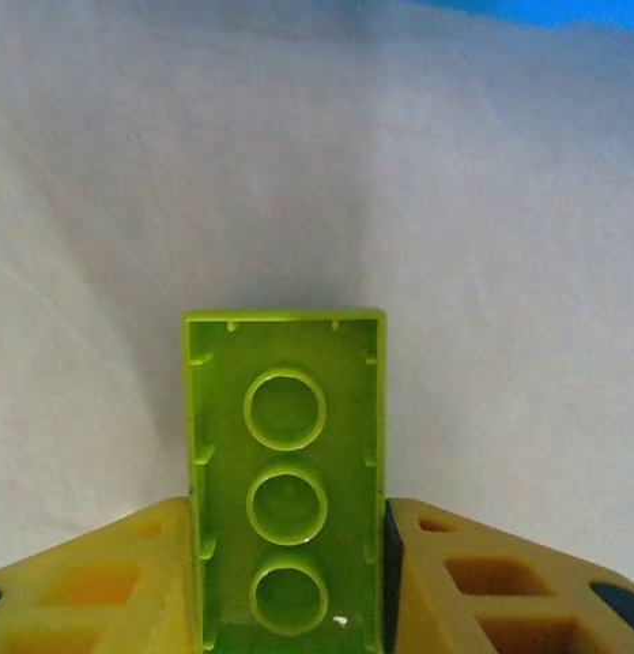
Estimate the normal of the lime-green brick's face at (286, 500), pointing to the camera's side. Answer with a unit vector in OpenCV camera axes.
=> [-0.06, 0.10, -0.99]
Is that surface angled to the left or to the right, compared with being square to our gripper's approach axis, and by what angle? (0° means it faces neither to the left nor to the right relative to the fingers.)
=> left by 7 degrees
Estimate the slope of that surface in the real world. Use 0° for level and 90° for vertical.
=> 5 degrees
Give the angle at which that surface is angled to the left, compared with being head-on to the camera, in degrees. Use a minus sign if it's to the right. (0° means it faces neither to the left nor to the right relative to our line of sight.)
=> 7
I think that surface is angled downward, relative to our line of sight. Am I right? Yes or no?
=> yes
